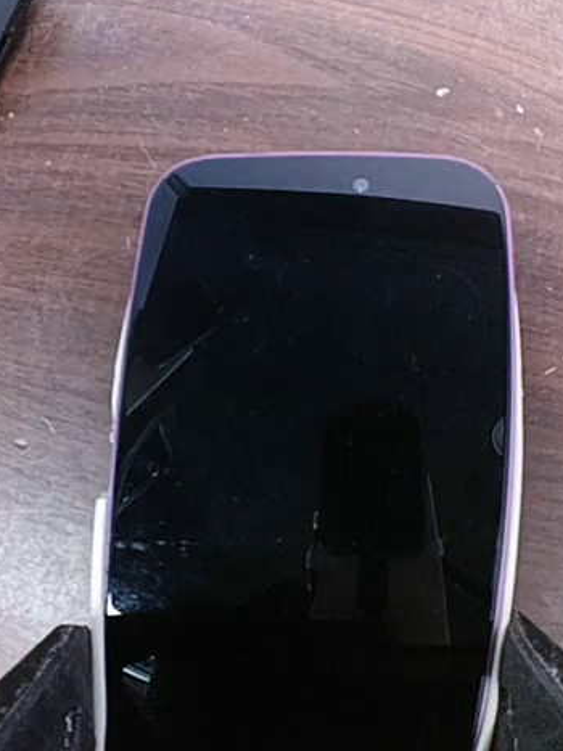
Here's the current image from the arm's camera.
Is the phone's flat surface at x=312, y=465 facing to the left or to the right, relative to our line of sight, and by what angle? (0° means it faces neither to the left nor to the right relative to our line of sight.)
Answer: 0°
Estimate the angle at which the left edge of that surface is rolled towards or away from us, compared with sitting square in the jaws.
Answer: 2° away
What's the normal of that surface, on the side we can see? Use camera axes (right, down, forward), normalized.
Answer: [-0.06, -0.19, -0.98]
